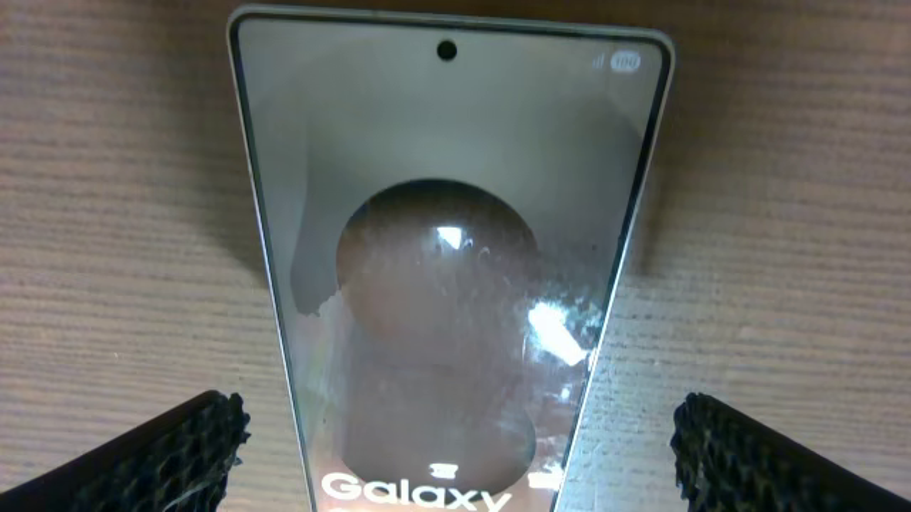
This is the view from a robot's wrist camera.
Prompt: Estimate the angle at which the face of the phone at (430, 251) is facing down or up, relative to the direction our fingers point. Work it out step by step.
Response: Normal (right, down, forward): x=-0.04, y=0.50, z=-0.87
Fingers: x=0.01, y=-0.44, z=0.90
Result: Down by 4 degrees

